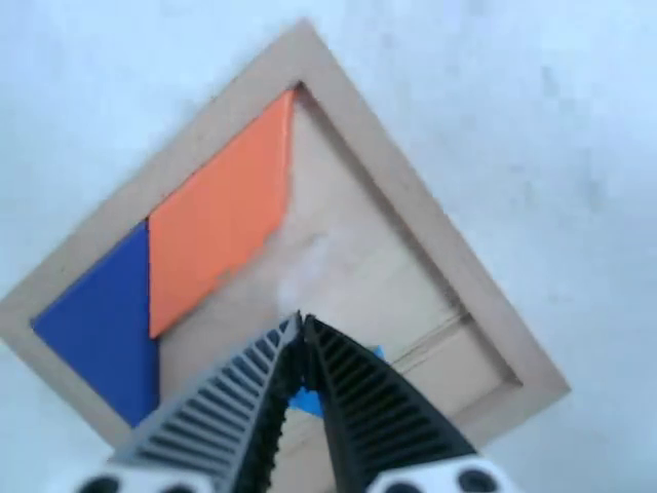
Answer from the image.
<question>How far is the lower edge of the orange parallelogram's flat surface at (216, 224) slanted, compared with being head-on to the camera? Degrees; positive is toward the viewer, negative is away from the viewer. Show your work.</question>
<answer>Normal (right, down, forward): [-0.01, 0.27, -0.96]
Result: -14</answer>
